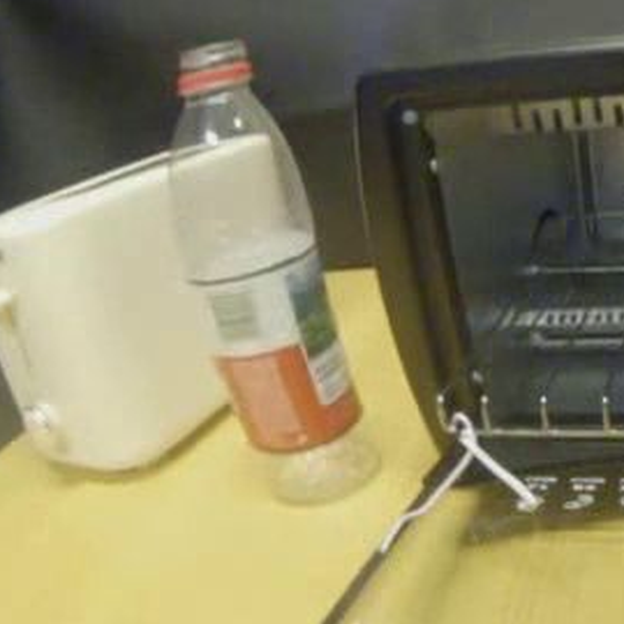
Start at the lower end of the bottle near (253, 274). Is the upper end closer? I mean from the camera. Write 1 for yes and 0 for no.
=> 1
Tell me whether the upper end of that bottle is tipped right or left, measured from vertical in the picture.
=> Left
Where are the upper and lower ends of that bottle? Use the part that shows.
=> (211, 44) and (335, 498)
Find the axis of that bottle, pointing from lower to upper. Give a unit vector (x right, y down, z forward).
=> (-0.26, -0.92, -0.29)
